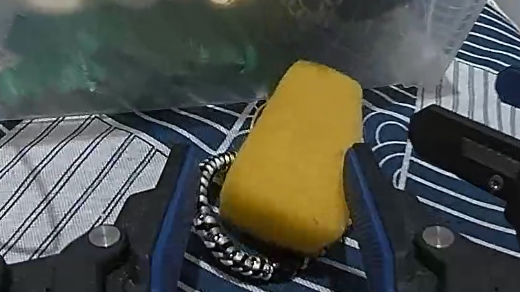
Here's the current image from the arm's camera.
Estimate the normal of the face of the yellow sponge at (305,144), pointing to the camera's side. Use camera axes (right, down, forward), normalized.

[0.22, -0.61, -0.76]

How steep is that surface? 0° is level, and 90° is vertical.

2°

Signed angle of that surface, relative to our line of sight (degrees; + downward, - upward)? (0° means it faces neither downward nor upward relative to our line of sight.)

-40

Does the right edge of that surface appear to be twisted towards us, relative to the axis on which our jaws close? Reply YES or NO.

NO

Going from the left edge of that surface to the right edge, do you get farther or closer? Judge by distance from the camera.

farther

